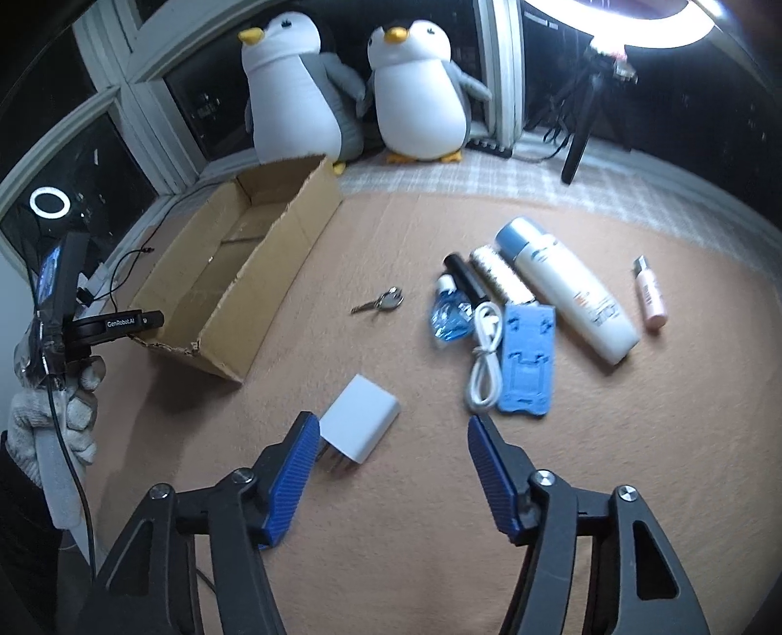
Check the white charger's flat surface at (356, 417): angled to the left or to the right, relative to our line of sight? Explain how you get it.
Normal (right, down, forward): (-0.14, -0.55, -0.82)
Result: left

